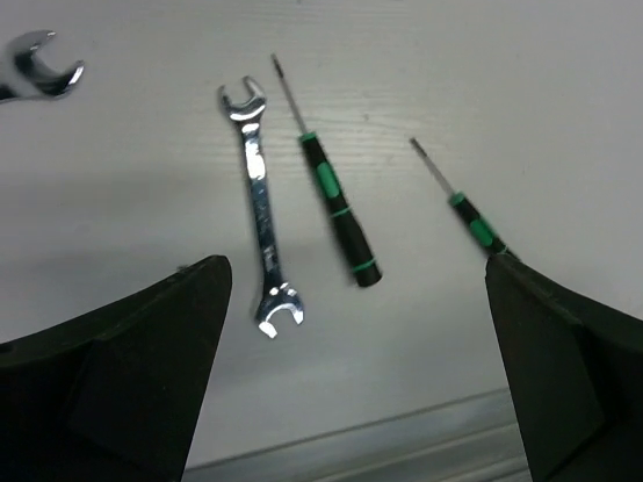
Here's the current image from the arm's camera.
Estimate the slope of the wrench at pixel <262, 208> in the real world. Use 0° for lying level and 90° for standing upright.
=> 0°
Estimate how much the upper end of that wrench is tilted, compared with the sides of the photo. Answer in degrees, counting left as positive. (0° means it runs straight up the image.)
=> 10
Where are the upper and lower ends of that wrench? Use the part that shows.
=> <240, 77> and <285, 335>
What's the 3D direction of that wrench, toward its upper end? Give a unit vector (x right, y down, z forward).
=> (-0.16, -0.97, -0.17)
